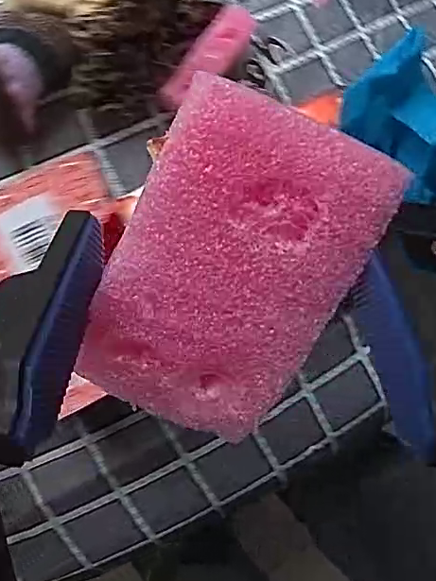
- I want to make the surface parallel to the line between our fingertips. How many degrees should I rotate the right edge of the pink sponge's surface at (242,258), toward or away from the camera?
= 0 degrees
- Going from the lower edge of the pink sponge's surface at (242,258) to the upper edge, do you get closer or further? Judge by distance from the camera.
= Closer
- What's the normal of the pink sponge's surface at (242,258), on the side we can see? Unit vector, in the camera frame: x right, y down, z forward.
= x=0.00, y=0.36, z=-0.93
